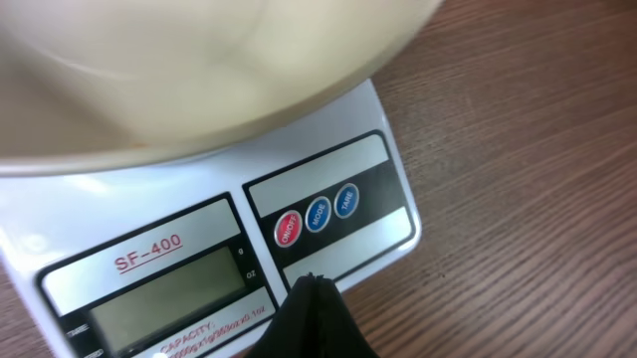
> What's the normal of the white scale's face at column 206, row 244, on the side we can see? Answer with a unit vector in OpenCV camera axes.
(0.35, 0.02, -0.94)
